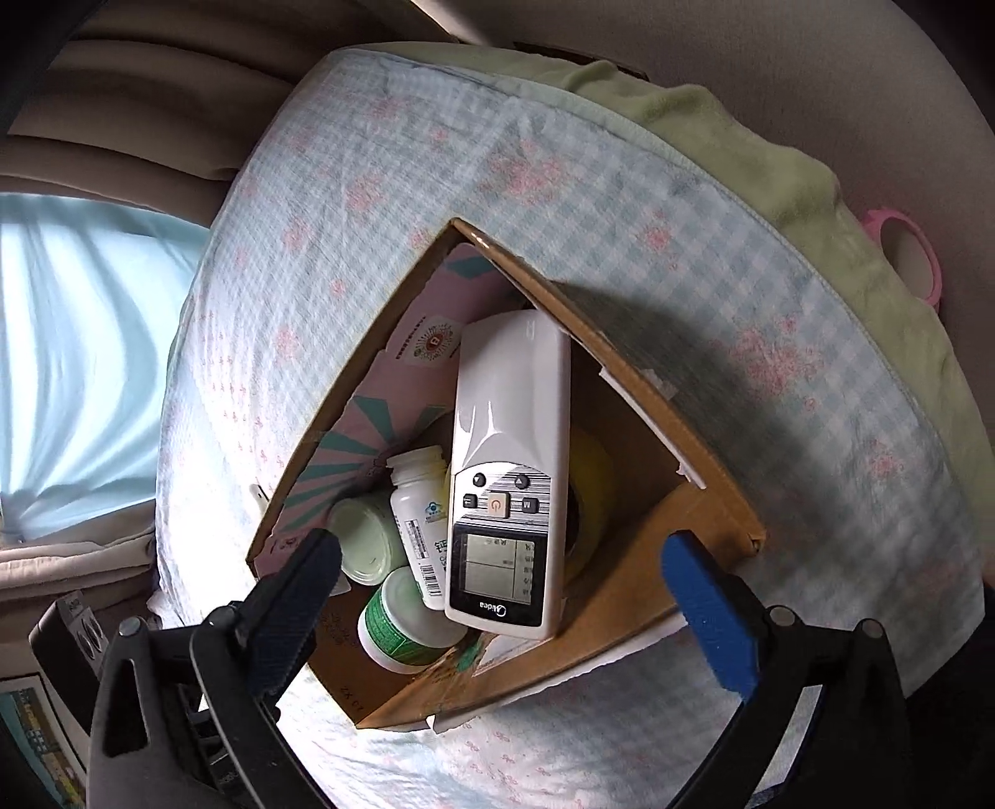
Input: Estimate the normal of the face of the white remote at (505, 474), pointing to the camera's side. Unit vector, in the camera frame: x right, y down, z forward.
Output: x=-0.48, y=-0.21, z=-0.85
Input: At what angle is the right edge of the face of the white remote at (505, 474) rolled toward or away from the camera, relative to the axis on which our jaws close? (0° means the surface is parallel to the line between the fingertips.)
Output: 29° toward.
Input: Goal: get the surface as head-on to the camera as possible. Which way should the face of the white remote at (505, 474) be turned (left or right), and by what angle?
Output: Turn it 28° right.
